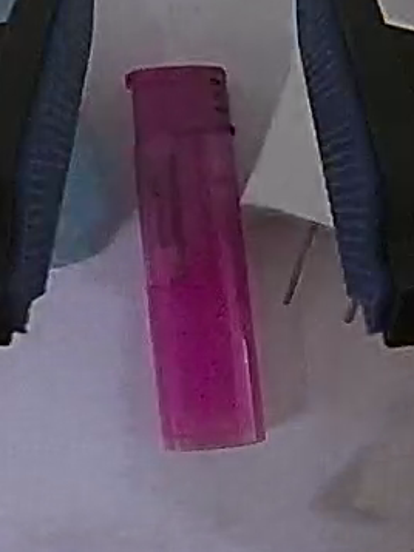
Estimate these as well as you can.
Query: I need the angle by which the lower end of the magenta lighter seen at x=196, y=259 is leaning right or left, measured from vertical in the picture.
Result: Right by 6 degrees
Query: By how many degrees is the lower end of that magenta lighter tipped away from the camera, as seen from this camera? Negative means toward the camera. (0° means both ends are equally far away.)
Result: 2
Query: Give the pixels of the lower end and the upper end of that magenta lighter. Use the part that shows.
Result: x=218, y=451 and x=176, y=65
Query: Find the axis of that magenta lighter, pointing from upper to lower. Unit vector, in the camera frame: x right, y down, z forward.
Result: (0.11, 0.99, 0.04)
